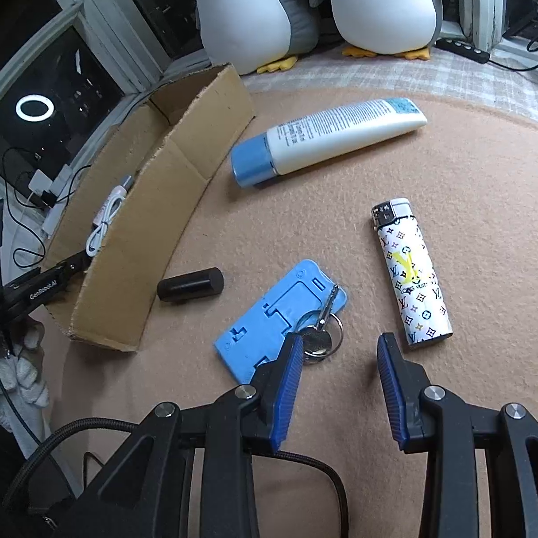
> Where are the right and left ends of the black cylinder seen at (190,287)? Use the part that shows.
(224,278) and (157,295)
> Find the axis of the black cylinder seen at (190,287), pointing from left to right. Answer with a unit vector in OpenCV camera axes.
(0.91, -0.21, -0.35)
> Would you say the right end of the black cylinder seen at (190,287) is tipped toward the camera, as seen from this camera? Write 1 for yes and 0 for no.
1
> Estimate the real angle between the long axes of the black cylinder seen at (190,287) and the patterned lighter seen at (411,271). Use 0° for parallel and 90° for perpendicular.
89°
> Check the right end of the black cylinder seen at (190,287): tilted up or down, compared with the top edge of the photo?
Up
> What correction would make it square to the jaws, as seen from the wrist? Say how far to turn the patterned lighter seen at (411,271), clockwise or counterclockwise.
Turn it clockwise by 13°
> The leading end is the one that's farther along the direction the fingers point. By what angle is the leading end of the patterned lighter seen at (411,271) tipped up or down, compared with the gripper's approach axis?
Up by 50°
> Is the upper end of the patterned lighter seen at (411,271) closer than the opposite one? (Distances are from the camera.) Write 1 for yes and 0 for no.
0
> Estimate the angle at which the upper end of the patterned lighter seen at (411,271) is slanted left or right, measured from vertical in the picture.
Left by 16°
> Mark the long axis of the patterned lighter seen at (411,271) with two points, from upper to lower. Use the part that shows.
(388,200) and (431,344)
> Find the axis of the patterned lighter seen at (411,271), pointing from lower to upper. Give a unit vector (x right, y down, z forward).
(-0.06, -0.89, 0.45)
